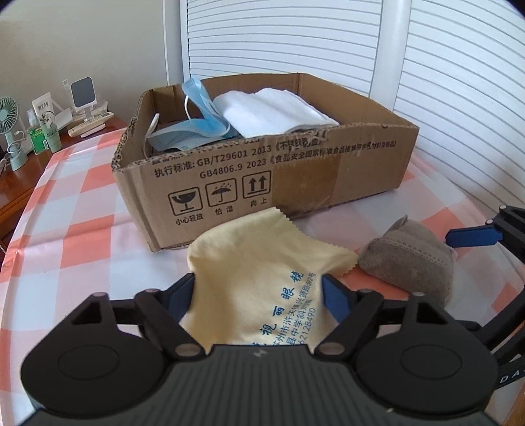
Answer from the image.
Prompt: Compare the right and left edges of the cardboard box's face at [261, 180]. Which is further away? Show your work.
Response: Normal (right, down, forward): (0.35, 0.64, -0.68)
Result: the right edge

